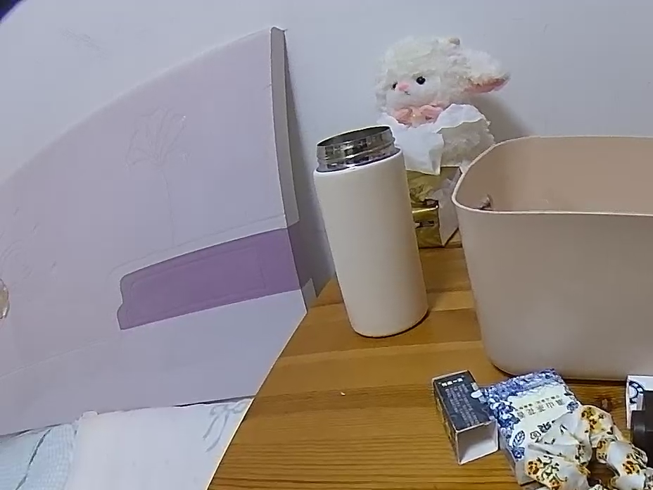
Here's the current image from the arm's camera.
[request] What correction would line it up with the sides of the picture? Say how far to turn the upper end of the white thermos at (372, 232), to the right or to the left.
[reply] Turn it 13° right.
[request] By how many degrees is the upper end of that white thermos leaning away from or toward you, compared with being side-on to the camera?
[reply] 20° toward.
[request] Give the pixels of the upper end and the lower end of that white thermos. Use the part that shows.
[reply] (351, 130) and (397, 334)
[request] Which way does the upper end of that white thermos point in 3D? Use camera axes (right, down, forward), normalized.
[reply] (-0.28, -0.91, -0.32)
